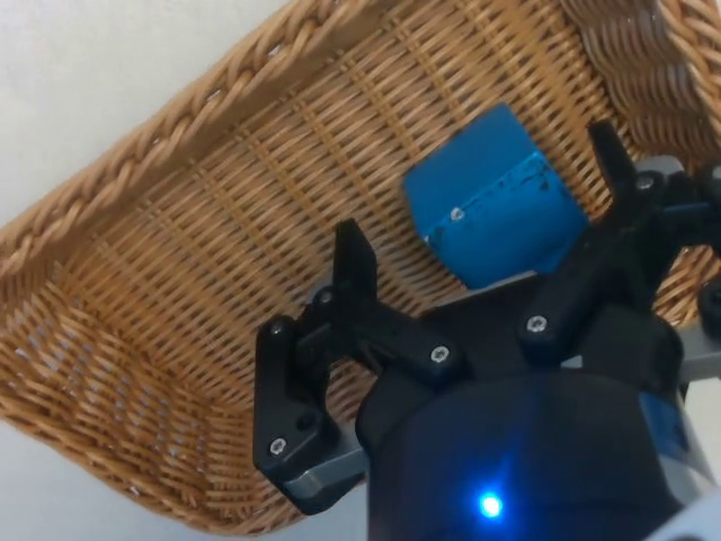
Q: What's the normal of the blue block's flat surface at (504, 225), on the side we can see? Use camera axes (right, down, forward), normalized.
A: x=-0.02, y=0.55, z=-0.84
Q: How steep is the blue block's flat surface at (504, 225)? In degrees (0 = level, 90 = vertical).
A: 6 degrees
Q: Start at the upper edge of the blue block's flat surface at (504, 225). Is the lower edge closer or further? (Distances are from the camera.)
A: further
